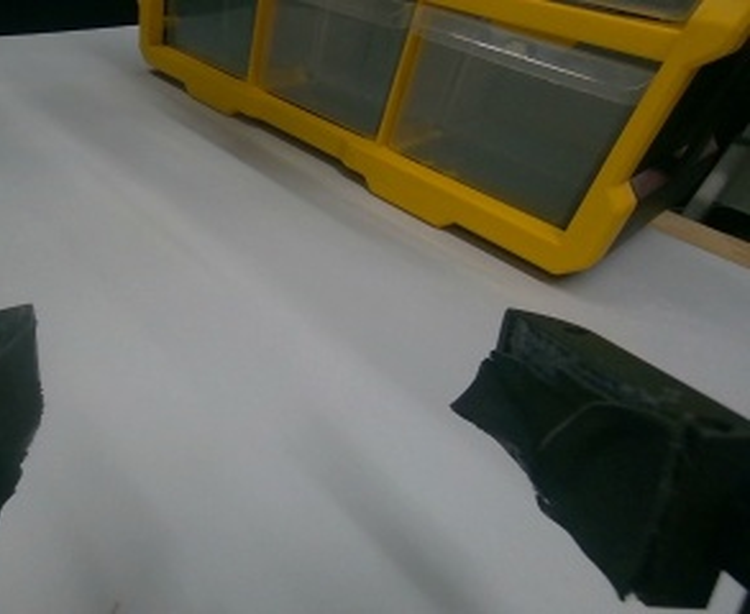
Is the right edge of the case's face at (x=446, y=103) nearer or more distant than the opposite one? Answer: Nearer.
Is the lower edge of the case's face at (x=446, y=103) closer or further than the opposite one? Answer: Further.
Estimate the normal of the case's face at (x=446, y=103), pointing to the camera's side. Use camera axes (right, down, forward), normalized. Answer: x=-0.62, y=0.37, z=-0.69
